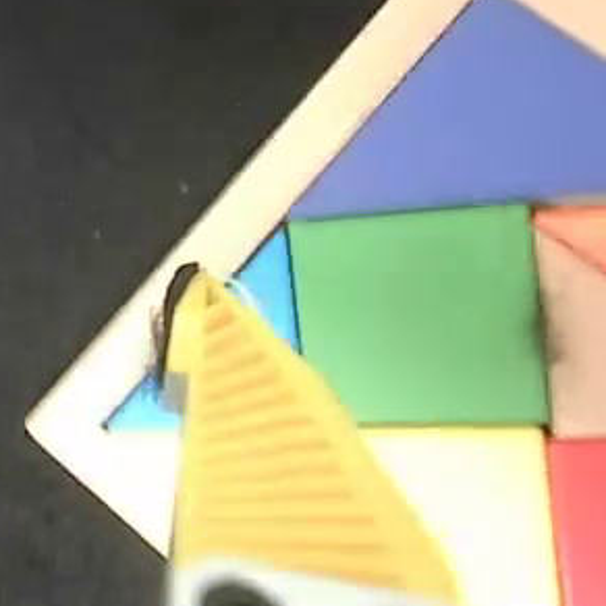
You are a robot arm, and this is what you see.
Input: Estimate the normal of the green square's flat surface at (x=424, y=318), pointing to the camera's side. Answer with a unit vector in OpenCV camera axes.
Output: (0.04, 0.21, -0.98)
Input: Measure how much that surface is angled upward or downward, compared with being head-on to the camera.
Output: down by 13 deg
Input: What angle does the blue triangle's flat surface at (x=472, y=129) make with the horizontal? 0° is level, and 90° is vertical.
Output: 1 deg
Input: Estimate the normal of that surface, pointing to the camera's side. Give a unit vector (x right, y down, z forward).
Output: (0.04, 0.23, -0.97)
